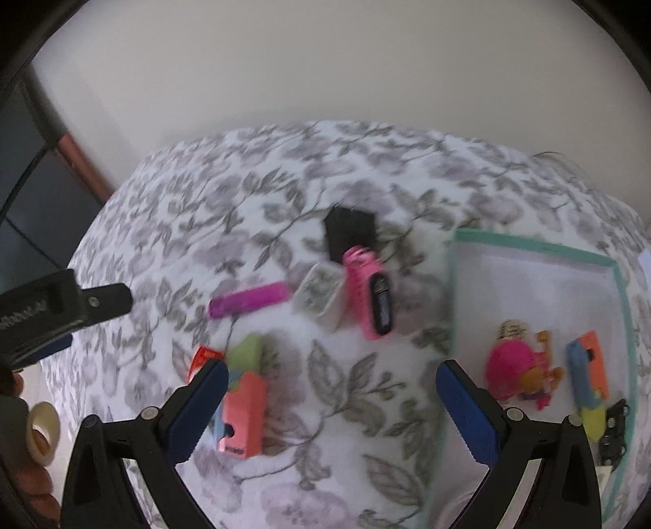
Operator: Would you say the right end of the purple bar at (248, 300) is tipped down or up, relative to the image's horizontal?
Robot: up
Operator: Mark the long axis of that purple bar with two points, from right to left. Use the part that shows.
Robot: (289, 289) and (207, 312)
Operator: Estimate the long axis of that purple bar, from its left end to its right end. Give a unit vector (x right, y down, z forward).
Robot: x=0.97, y=-0.25, z=-0.05
